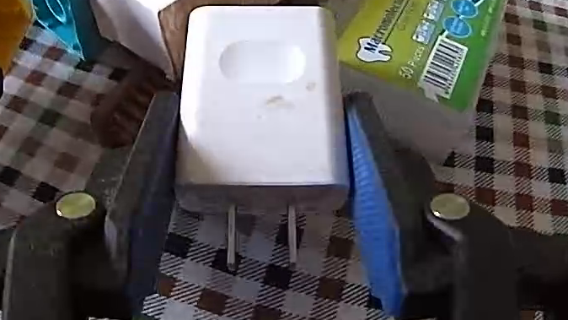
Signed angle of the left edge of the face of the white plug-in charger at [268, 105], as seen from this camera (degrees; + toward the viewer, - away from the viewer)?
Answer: 1
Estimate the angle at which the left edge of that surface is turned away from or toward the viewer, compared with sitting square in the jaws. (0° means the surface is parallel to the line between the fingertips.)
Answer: 0°
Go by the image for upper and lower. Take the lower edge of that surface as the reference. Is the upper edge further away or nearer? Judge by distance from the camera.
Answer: further away
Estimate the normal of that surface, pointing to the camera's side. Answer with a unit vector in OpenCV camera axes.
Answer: [0.04, -0.37, -0.93]
